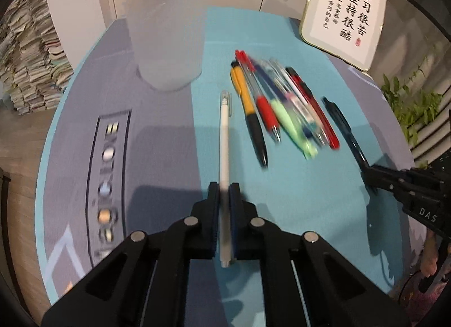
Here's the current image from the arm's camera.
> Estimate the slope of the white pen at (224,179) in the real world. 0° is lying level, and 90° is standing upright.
2 degrees
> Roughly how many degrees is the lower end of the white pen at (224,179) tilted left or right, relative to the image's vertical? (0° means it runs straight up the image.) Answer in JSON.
{"direction": "none", "degrees": 0}
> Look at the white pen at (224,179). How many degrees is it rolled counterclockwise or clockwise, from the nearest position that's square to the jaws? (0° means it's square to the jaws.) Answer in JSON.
{"direction": "counterclockwise", "degrees": 1}
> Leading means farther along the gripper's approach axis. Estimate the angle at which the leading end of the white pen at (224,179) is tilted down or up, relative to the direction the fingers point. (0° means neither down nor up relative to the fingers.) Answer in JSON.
{"direction": "up", "degrees": 46}
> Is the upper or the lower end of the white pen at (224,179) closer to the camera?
the lower end
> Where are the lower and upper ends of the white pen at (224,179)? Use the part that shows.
(225,267) and (224,90)
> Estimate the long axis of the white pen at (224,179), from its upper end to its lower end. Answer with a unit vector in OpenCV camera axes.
(0.00, 0.92, -0.38)
